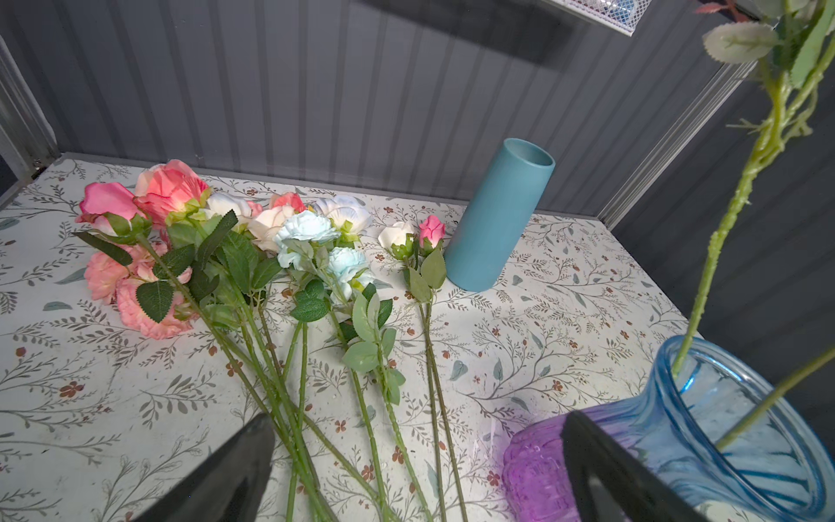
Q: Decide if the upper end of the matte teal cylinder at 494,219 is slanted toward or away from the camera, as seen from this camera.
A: toward the camera
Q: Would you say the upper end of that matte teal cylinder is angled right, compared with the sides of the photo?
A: yes
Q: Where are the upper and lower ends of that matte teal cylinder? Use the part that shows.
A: 532,143 and 461,288
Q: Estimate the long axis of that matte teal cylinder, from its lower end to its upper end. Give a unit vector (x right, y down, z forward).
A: [0.26, -0.73, -0.63]
